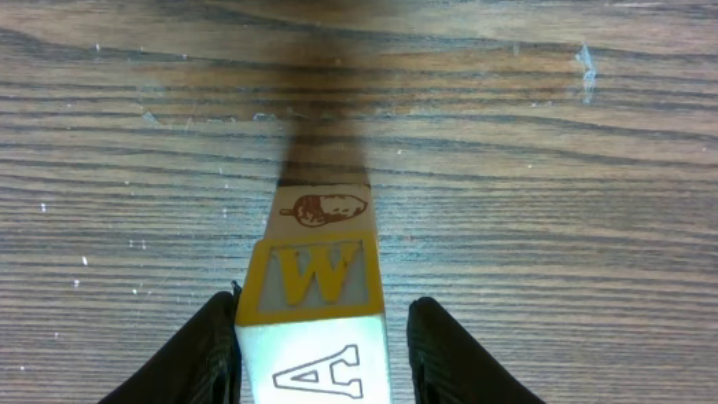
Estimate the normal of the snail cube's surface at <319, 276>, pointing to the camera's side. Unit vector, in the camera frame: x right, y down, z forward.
(-0.01, -0.90, -0.44)
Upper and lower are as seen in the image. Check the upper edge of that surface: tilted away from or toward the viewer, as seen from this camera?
Away.
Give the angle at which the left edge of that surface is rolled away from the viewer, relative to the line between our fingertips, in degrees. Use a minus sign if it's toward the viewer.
2
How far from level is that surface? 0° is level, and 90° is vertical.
87 deg.
